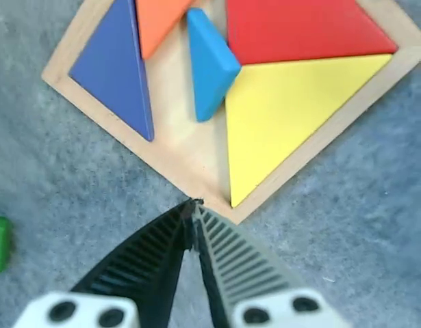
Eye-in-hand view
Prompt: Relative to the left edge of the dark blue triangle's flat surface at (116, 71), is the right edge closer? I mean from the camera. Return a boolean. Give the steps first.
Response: Normal (right, down, forward): (-0.10, 0.37, -0.93)
Result: true

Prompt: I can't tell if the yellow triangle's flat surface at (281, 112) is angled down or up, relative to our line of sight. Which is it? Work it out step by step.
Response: Normal (right, down, forward): (-0.07, 0.38, -0.92)
Result: down

